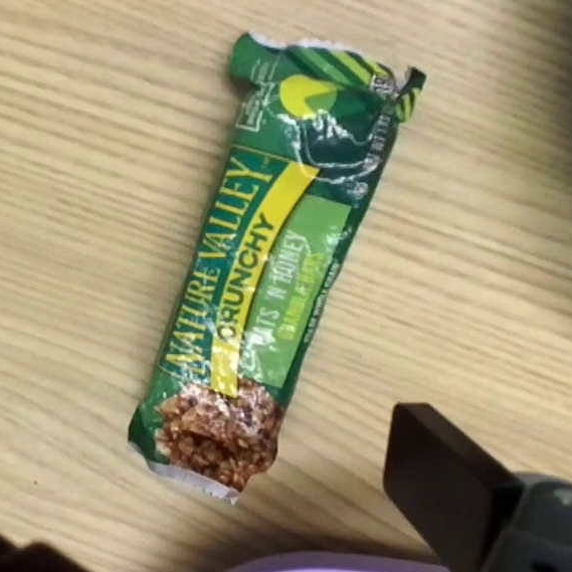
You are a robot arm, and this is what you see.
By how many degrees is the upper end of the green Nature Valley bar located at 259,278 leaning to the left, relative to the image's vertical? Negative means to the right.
-22

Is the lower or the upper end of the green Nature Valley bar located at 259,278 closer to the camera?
The upper end.

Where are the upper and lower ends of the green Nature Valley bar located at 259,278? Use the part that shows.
349,49 and 178,482

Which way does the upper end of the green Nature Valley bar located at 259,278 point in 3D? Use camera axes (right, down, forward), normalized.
[0.35, -0.92, -0.17]

